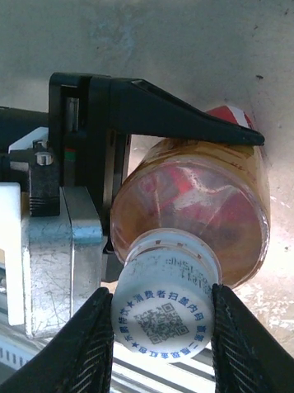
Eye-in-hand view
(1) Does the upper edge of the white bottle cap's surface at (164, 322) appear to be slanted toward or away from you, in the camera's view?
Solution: toward
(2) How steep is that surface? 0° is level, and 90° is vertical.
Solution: 19°
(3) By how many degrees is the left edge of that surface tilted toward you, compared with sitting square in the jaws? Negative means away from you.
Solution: -1
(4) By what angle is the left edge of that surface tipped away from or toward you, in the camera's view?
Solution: away by 1°
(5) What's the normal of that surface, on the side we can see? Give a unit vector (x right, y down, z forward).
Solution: [-0.06, 0.33, -0.94]
